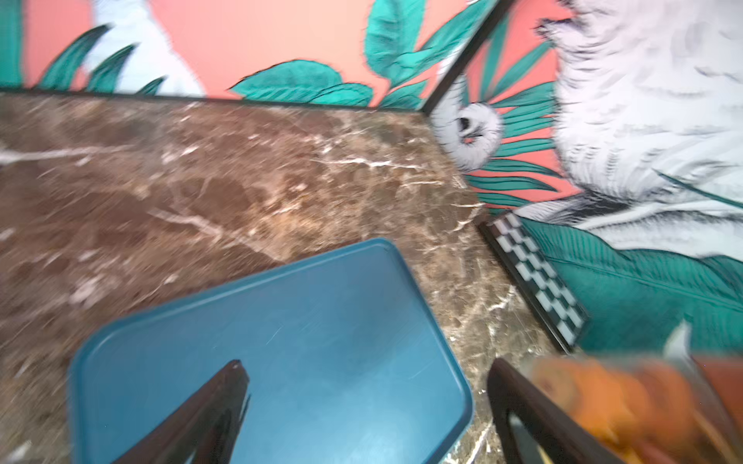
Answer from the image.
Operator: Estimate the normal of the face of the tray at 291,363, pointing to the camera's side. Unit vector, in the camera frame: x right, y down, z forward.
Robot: [0.45, -0.49, -0.75]
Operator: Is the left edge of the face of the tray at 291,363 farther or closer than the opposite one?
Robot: Closer
